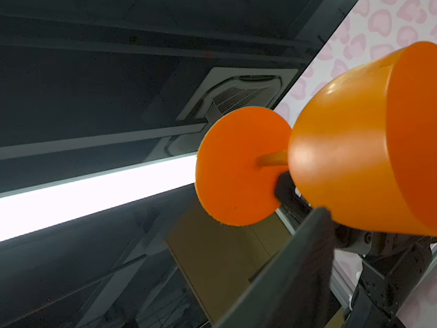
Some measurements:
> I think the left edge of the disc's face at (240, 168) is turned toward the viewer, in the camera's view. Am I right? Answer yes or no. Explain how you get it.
Normal (right, down, forward): x=0.14, y=0.11, z=-0.98
Result: yes
